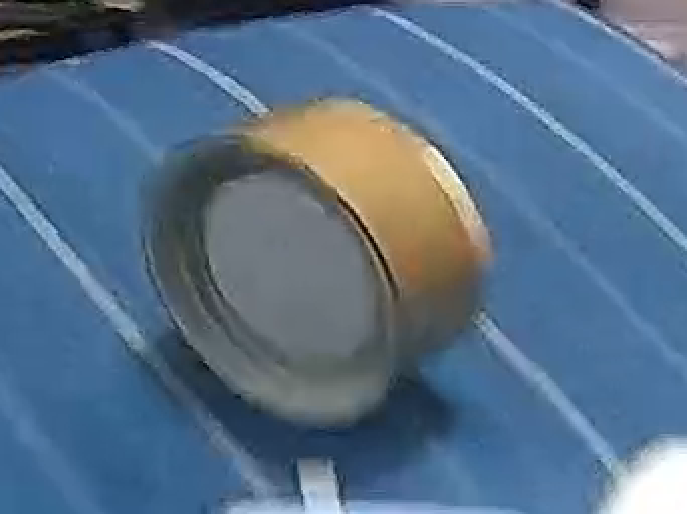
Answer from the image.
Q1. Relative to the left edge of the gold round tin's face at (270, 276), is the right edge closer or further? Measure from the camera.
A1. closer

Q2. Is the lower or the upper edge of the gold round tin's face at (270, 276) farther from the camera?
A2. lower

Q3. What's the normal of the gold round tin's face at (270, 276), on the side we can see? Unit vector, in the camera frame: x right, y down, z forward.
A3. [-0.62, 0.30, -0.72]

